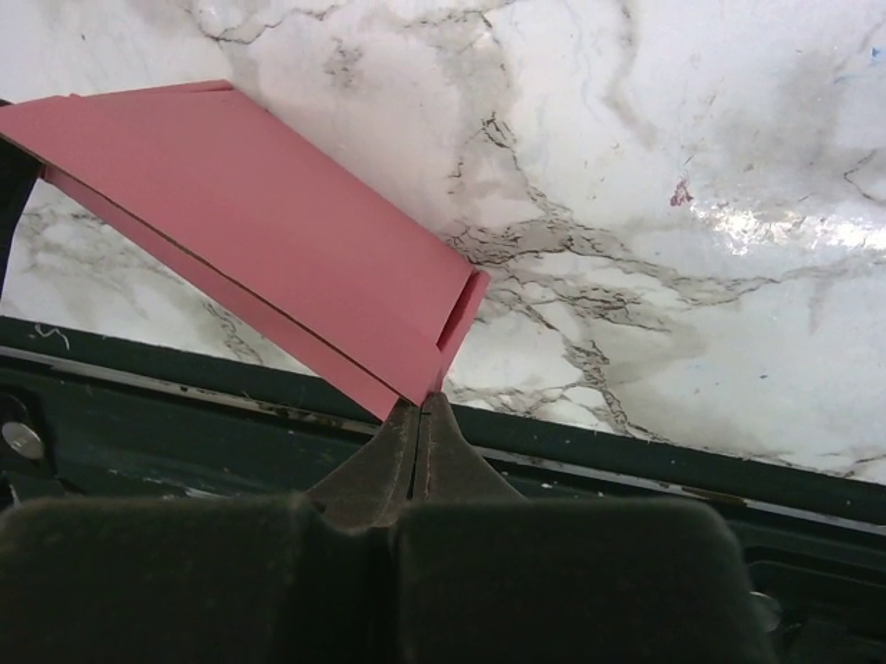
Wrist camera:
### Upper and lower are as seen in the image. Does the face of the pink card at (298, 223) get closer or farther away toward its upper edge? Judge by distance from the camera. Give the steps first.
Normal (right, down, forward): (0.54, -0.69, -0.47)
Result: farther away

